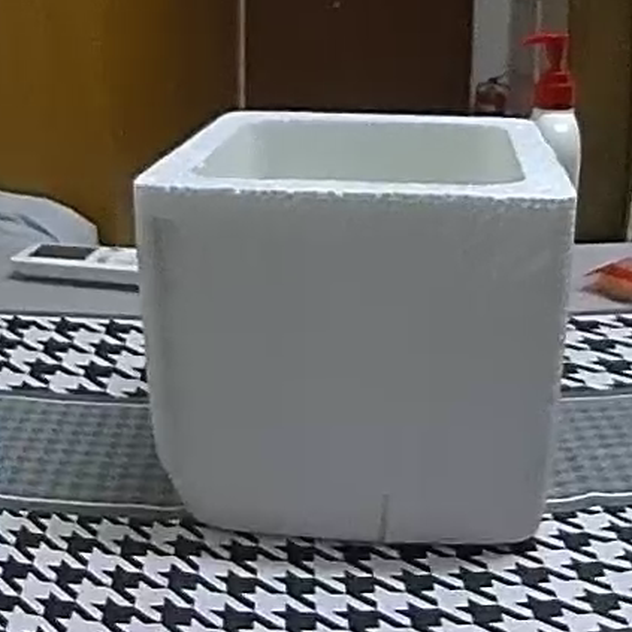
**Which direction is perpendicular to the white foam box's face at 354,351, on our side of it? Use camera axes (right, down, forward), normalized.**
x=-0.12, y=0.37, z=-0.92

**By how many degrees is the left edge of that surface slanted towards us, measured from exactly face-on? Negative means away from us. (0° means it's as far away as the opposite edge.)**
-5

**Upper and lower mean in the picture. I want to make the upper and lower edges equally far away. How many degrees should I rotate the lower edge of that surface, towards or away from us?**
turn it towards us by 24 degrees

